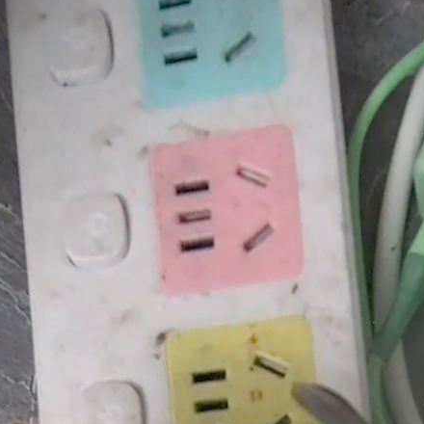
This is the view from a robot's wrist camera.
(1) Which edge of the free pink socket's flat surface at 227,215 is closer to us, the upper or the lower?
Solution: the lower edge
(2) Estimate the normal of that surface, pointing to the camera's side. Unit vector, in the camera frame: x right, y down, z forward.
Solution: [-0.15, -0.47, -0.87]
